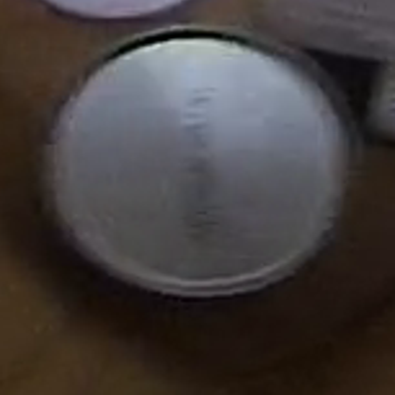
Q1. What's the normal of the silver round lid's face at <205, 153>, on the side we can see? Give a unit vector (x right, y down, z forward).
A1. (-0.09, 0.04, -1.00)

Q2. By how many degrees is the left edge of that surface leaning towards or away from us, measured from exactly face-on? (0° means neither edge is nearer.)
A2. 5° away

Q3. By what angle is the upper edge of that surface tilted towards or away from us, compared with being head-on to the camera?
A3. 1° towards

